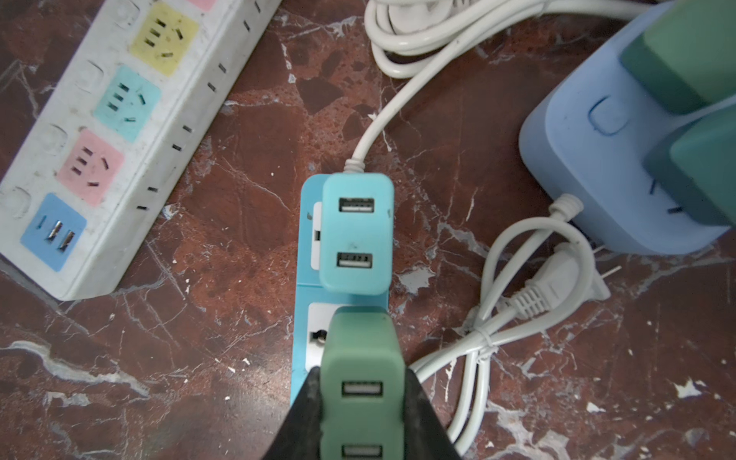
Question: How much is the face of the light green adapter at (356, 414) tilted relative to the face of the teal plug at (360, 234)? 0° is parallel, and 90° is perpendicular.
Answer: 4 degrees

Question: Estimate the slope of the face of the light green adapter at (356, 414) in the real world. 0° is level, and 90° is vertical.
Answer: 5 degrees

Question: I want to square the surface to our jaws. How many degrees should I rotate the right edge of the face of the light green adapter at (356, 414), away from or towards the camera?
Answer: Turn it 1 degree away from the camera

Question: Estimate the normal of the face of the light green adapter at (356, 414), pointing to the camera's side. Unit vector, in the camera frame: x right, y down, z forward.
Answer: x=0.03, y=-0.05, z=-1.00

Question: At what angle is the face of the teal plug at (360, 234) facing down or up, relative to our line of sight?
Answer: 1 degree up

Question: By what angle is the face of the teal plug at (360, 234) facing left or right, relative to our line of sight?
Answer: 4 degrees left

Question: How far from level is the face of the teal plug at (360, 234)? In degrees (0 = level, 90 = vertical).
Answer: 2 degrees

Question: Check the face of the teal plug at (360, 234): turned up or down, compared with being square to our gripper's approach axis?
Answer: Up

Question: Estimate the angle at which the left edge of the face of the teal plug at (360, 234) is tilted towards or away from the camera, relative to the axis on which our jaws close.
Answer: 5 degrees away

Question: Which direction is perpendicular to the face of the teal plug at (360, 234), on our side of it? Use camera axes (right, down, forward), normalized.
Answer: x=-0.05, y=-0.03, z=-1.00

